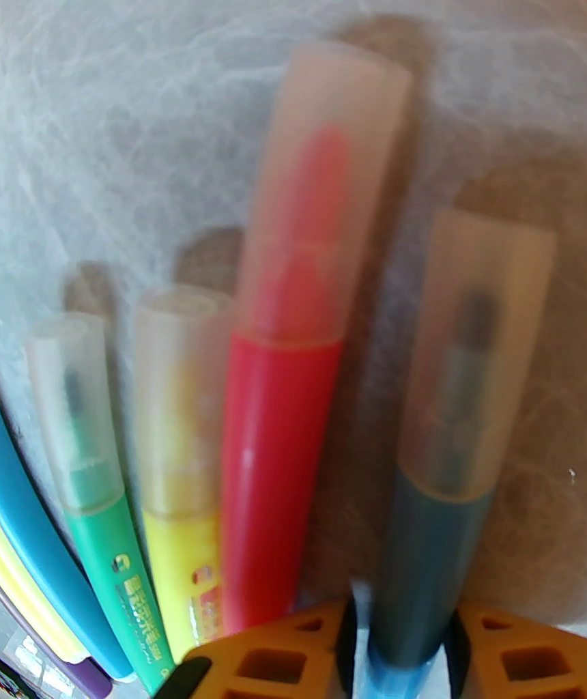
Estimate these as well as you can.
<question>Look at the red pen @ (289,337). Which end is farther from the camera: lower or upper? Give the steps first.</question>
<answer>Ends: upper (356,47); lower (258,637)
Axis, lower to upper (right, down, forward): x=0.15, y=-0.95, z=-0.27
Result: The lower end</answer>
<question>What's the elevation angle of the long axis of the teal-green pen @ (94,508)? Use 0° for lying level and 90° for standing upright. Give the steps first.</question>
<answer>Ends: upper (59,314); lower (168,688)
Axis, lower to upper (right, down, forward): x=0.04, y=-0.95, z=-0.32
Up: x=-0.27, y=0.33, z=-0.90
Result: 2 degrees</answer>
